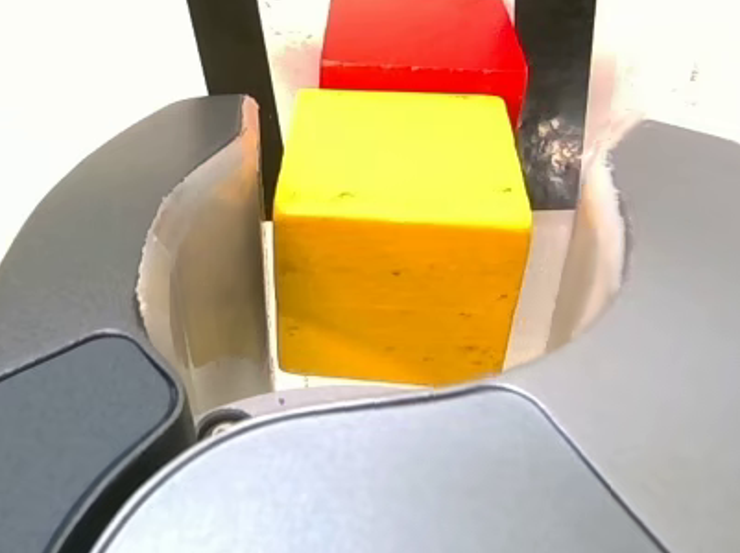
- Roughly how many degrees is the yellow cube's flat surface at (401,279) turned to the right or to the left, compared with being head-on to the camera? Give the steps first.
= Normal (right, down, forward): (-0.04, 0.59, -0.80)
Result: 0 degrees
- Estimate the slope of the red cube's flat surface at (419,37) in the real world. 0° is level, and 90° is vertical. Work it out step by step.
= Normal (right, down, forward): (0.07, -0.71, -0.70)
Up: (-0.03, 0.68, -0.73)
Result: 89 degrees
